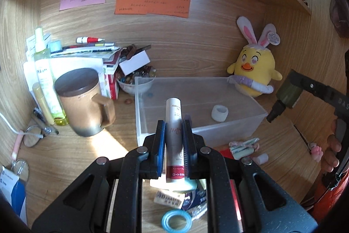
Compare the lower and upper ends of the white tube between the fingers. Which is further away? upper
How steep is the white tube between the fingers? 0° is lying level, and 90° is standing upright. 19°
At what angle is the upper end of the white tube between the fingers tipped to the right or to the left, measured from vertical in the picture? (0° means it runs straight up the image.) 1° left
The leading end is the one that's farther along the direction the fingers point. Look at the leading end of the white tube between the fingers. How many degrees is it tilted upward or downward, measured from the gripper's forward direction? 38° up
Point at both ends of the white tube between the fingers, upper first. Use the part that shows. 173,97 and 175,181
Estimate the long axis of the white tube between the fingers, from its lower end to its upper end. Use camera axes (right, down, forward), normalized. [-0.02, -0.90, 0.44]
